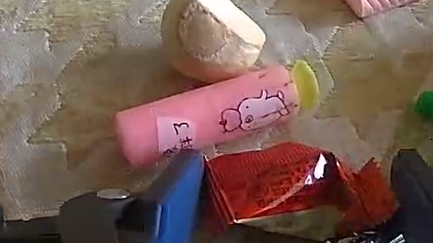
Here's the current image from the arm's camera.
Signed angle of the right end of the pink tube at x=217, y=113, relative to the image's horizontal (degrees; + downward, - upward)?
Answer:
-17
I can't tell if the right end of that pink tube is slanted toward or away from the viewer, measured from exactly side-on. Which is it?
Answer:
Away from the viewer
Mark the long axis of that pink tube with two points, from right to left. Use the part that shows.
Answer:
x=317, y=82 and x=118, y=142
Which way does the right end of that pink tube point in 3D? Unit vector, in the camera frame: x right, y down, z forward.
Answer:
x=0.92, y=-0.28, z=0.29
